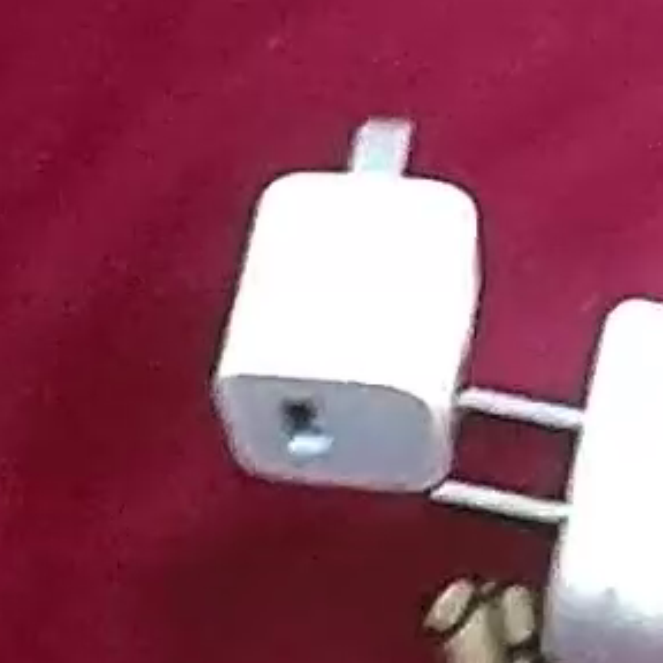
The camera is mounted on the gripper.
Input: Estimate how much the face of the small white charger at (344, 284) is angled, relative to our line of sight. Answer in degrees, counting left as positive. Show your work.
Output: Normal (right, down, forward): [-0.07, -0.53, -0.85]
Result: 4
